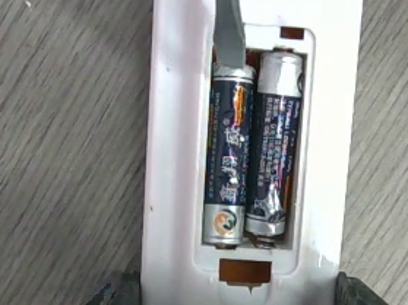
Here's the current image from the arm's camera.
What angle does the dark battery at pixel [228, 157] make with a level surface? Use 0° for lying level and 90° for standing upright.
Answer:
0°
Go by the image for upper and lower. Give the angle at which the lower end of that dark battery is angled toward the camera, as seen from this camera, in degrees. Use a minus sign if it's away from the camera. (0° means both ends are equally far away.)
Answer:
-2
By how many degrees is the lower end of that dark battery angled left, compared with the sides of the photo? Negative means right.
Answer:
4
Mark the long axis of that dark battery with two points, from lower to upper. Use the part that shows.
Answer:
[222, 246] and [234, 65]
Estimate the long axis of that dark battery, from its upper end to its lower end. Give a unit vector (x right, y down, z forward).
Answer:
[-0.06, 1.00, 0.04]
